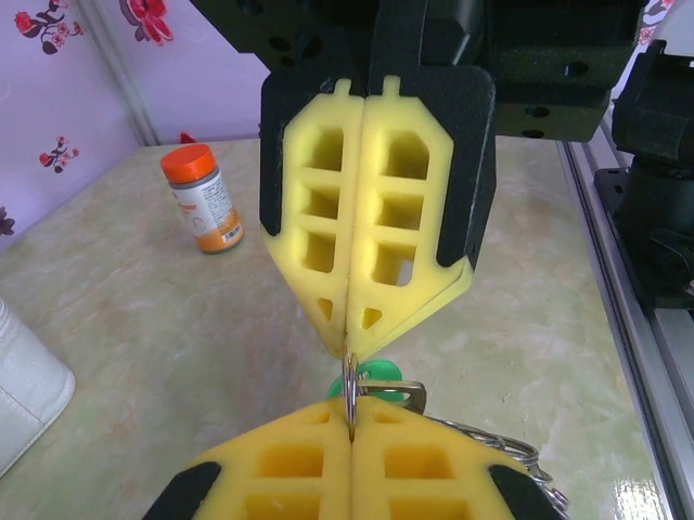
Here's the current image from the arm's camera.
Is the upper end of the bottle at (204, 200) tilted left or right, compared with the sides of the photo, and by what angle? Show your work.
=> Ends: upper (182, 146); lower (224, 251)
Result: 22° left.
